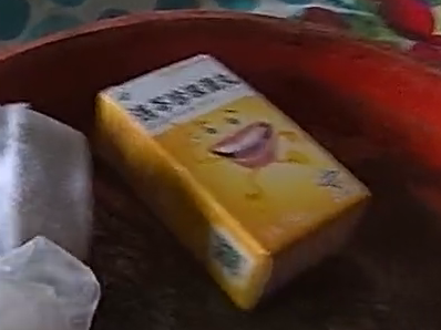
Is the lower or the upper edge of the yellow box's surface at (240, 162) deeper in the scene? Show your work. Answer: Normal (right, down, forward): x=0.19, y=-0.69, z=-0.70
Result: Upper
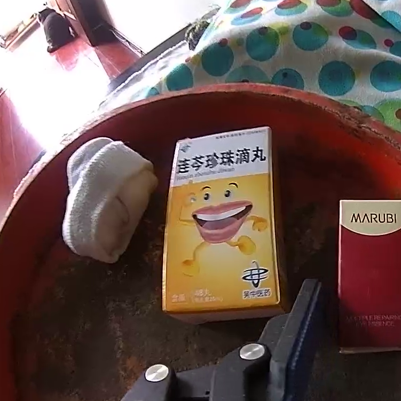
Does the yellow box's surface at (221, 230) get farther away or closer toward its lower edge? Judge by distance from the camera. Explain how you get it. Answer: Normal (right, down, forward): x=-0.38, y=-0.45, z=-0.81
Result: Closer
